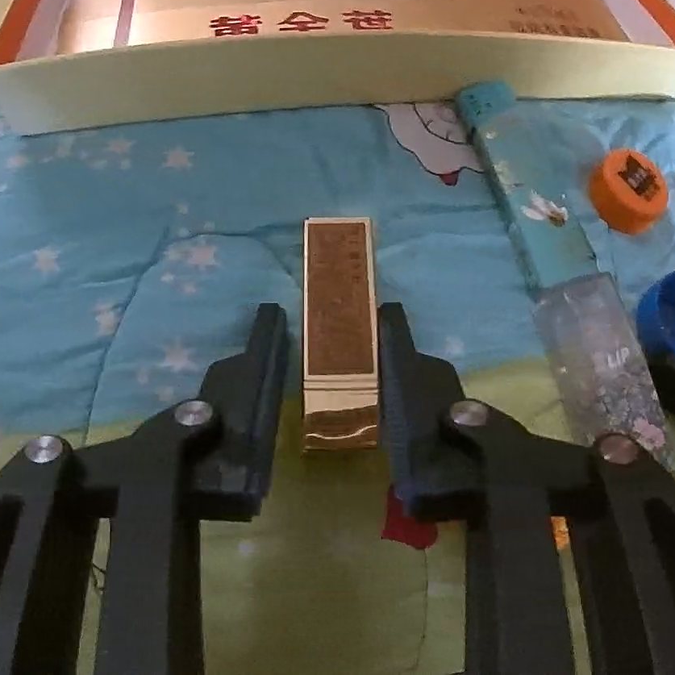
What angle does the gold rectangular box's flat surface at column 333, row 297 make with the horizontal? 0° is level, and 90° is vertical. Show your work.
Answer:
Normal (right, down, forward): [0.03, -0.29, -0.96]
Up: [0.11, -0.28, -0.95]
Result: 5°
